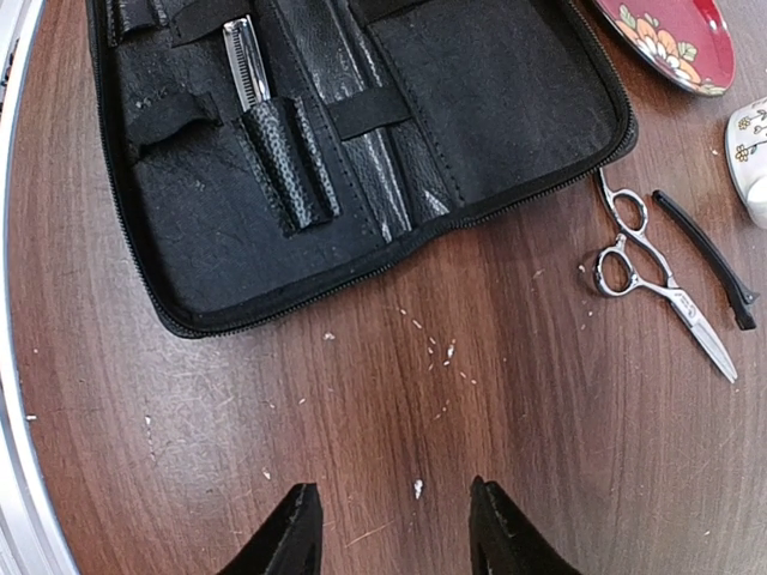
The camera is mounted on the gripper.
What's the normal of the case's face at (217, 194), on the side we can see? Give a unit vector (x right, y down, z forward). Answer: (0.18, -0.04, -0.98)
